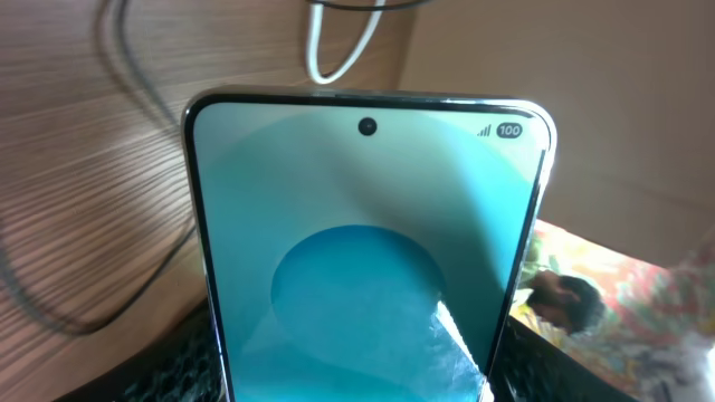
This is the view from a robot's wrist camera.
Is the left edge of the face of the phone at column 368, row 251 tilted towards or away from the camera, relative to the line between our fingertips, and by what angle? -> 0°.
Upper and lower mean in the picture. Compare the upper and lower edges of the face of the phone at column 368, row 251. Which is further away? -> Lower.
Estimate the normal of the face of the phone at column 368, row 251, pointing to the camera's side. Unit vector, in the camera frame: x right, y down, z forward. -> [-0.01, 0.37, -0.93]
